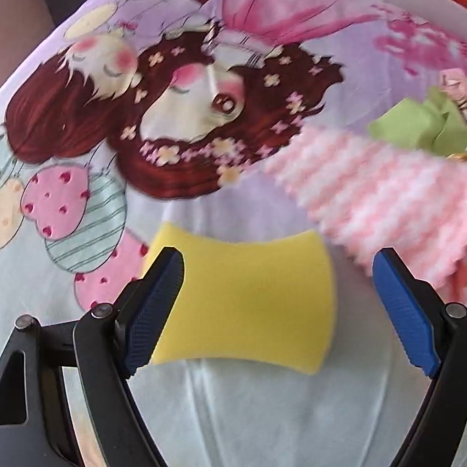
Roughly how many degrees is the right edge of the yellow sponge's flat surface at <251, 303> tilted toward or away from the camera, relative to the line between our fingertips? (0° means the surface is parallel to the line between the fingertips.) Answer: Away by 4 deg.
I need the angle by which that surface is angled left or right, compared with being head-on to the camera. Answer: 0 deg.
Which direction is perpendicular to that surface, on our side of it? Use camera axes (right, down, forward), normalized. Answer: (-0.06, -0.20, -0.98)
